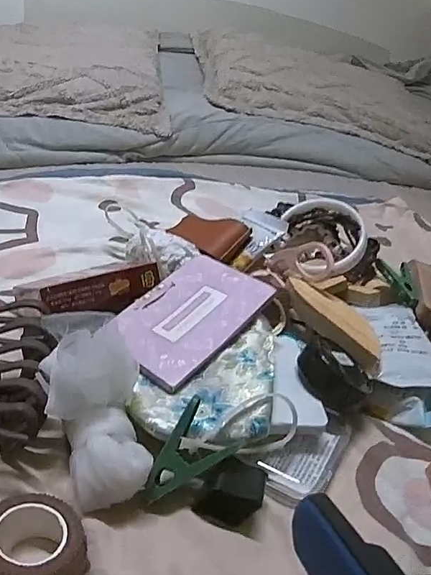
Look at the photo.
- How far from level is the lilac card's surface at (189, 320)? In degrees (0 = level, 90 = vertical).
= 18 degrees
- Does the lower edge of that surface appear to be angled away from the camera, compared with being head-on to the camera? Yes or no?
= No
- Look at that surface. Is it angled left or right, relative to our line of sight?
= Left
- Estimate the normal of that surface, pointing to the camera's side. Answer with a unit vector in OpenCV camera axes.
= [-0.08, -0.77, -0.63]
